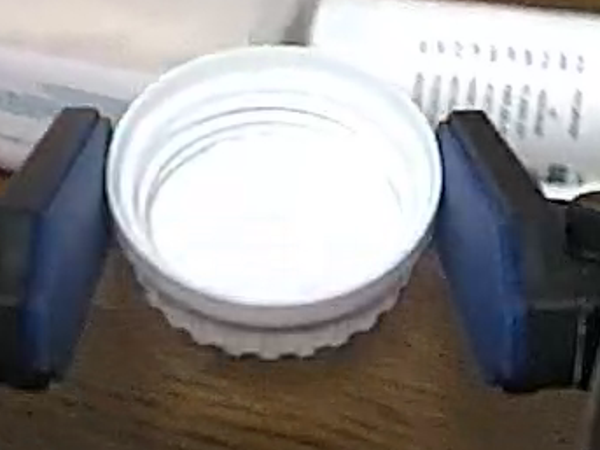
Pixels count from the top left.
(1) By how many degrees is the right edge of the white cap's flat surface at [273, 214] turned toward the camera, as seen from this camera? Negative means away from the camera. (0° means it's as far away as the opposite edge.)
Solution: 2
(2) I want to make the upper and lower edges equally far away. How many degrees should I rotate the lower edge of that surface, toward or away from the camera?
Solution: Turn it away from the camera by 39 degrees.
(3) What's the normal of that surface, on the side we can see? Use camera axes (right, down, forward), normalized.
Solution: x=-0.02, y=-0.62, z=-0.78
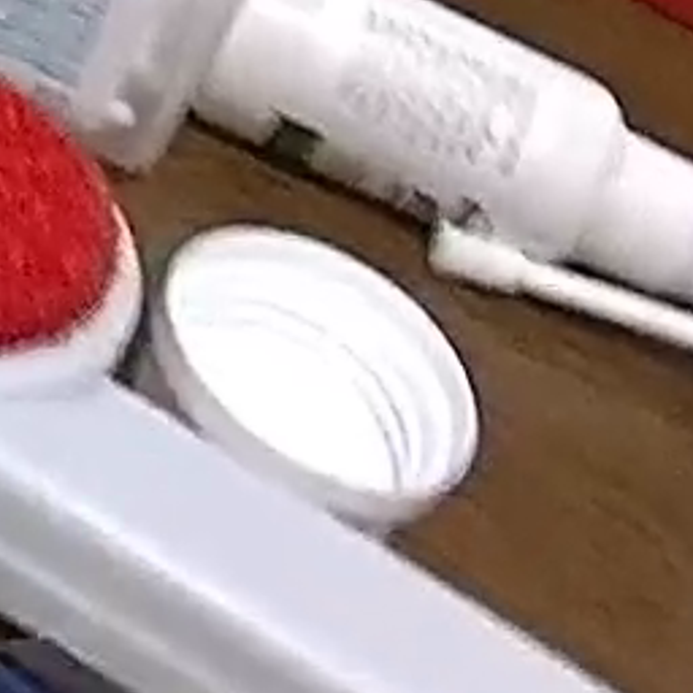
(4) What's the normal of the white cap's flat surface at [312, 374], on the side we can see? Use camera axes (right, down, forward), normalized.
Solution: x=0.46, y=-0.70, z=-0.55
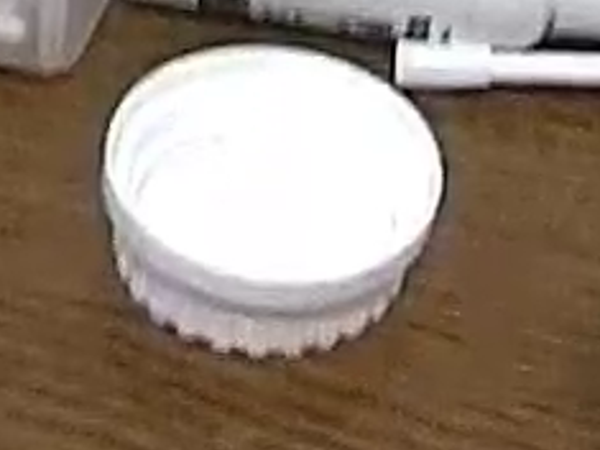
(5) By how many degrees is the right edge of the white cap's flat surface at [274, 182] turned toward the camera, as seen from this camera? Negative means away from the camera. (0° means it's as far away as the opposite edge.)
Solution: -8
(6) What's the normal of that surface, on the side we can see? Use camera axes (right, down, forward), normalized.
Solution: x=0.11, y=-0.69, z=-0.72
